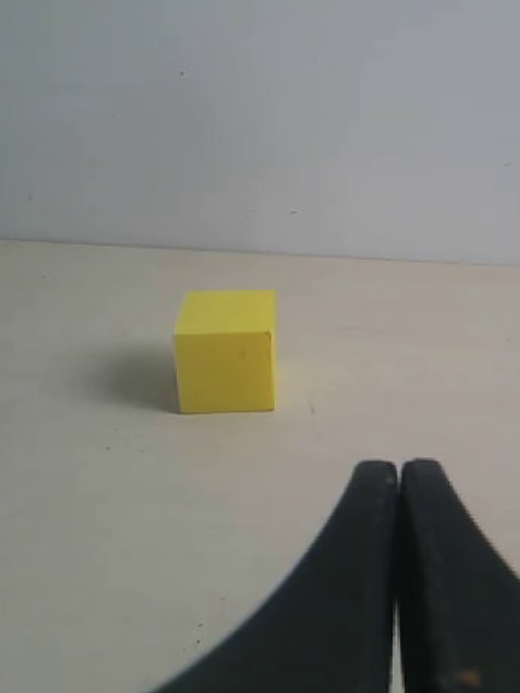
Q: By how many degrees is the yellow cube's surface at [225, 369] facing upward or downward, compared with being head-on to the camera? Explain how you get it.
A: Normal (right, down, forward): [-0.12, 0.46, -0.88]
Result: 30° down
